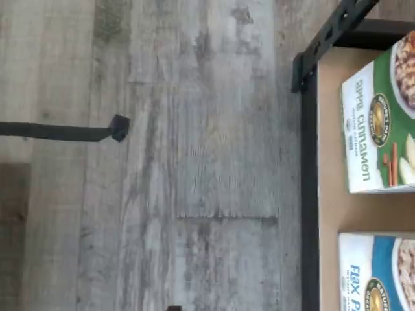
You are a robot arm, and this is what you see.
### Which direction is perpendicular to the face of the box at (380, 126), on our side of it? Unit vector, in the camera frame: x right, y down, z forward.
[-1.00, 0.01, -0.10]

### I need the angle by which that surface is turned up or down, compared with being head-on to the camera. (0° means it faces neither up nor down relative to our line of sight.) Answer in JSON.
{"direction": "up", "degrees": 2}

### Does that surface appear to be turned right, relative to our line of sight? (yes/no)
No.

